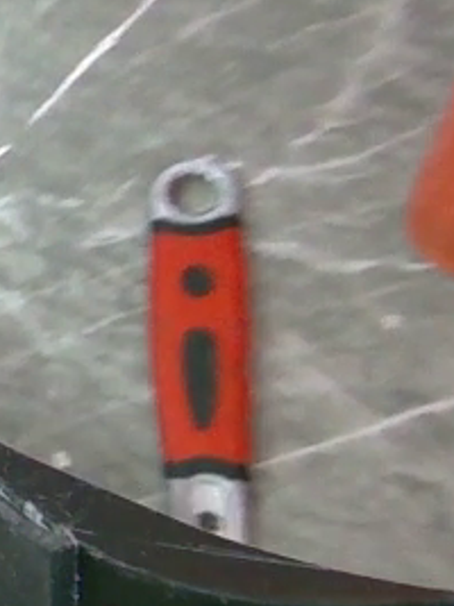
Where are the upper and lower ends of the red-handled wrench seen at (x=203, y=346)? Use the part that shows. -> (x=192, y=159) and (x=214, y=538)
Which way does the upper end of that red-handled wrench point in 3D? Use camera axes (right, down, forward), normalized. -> (-0.05, -0.95, 0.30)
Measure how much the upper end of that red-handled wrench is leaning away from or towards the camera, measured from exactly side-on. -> away from the camera by 16 degrees
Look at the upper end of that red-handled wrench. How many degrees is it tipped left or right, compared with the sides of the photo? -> left by 3 degrees
